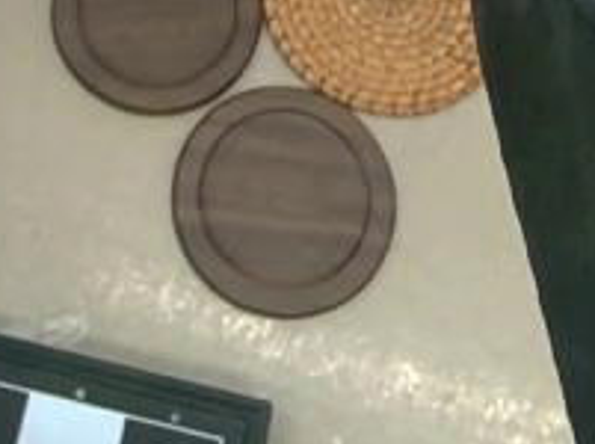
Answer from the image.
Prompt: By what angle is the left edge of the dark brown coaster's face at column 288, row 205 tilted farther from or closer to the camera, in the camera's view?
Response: Closer by 8°.

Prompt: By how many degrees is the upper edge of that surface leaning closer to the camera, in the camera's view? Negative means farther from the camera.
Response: -8

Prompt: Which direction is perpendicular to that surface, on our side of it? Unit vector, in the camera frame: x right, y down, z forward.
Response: (0.14, -0.12, -0.98)

